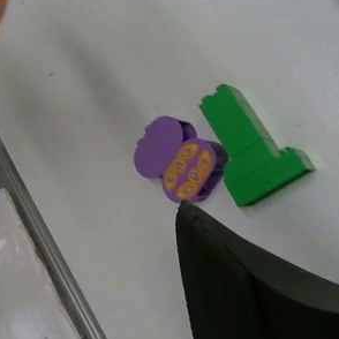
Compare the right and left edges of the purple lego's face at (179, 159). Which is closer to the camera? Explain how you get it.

Normal (right, down, forward): [-0.47, -0.04, -0.88]
Result: right

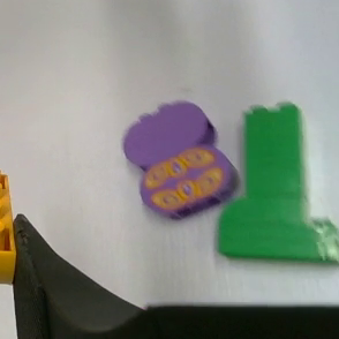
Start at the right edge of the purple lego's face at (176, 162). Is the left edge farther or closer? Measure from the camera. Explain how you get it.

Normal (right, down, forward): [-0.29, -0.27, -0.92]
Result: farther

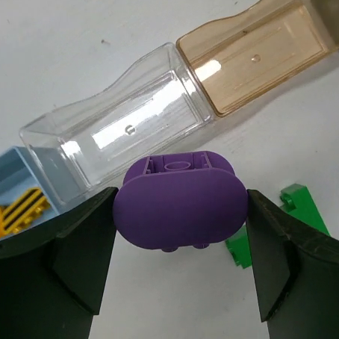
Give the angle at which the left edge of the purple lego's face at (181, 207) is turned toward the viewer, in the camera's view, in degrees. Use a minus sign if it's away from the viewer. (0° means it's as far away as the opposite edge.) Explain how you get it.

Normal (right, down, forward): [0.00, 0.30, -0.96]
Result: 2

